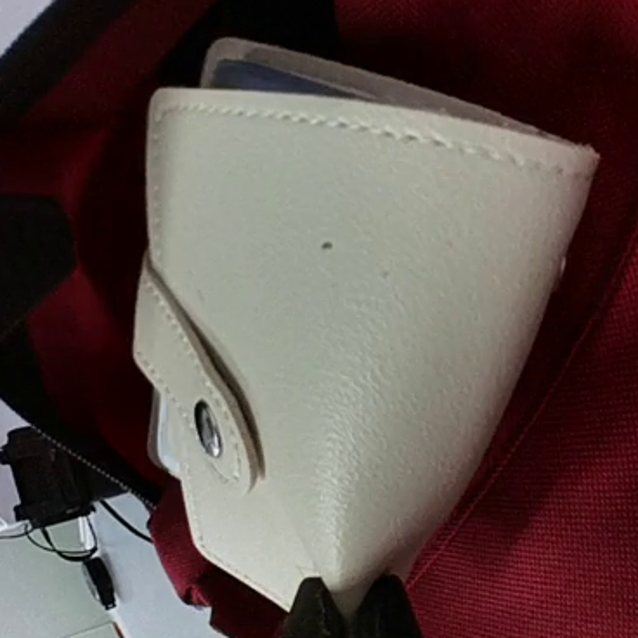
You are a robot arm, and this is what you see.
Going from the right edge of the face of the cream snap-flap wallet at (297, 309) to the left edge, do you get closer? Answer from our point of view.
nope
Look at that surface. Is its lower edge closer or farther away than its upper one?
farther away
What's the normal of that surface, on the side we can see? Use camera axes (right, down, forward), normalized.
[-0.61, 0.17, -0.78]
